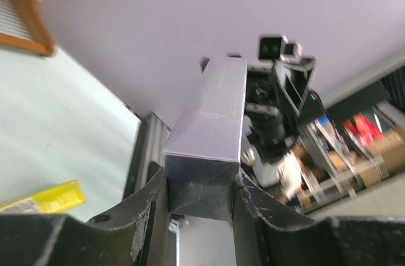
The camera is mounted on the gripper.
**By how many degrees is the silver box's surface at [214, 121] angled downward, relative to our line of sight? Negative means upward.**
-60

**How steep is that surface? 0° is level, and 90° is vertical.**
50°

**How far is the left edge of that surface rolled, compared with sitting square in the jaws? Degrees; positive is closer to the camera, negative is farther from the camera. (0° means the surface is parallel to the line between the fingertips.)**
4

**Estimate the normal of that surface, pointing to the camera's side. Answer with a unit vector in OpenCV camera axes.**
x=0.05, y=-0.84, z=-0.54

